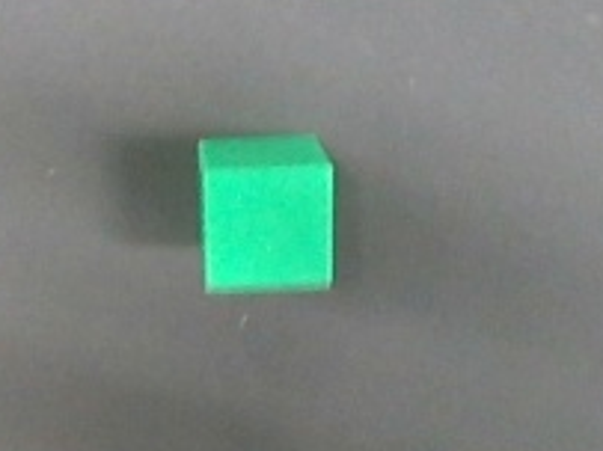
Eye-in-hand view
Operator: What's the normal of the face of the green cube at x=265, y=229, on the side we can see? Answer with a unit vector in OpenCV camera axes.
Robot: x=0.20, y=0.32, z=-0.93
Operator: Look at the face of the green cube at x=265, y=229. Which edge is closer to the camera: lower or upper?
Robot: upper
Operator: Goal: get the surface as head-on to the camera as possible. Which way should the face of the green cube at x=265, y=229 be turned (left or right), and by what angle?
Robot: turn it left by 10°
